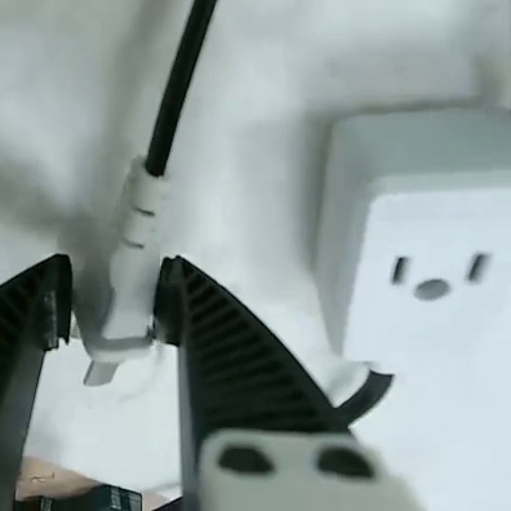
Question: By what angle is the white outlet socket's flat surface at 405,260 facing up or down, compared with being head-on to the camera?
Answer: 47 degrees down

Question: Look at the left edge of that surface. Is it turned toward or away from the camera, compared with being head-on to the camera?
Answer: Toward the camera

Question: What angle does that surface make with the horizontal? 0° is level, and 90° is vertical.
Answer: 2 degrees

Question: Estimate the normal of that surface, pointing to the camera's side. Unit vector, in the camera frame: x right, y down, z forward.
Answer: [0.13, 0.70, -0.70]

